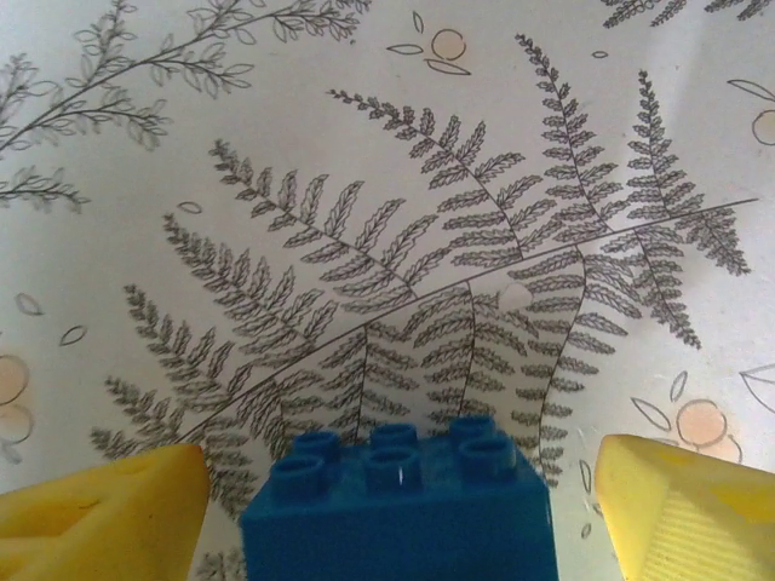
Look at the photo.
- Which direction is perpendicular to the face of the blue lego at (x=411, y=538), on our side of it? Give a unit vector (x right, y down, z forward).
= [-0.02, -0.01, -1.00]
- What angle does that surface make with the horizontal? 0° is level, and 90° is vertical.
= 1 degree
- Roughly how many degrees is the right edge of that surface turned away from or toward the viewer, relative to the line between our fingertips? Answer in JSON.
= {"direction": "none", "degrees": 0}
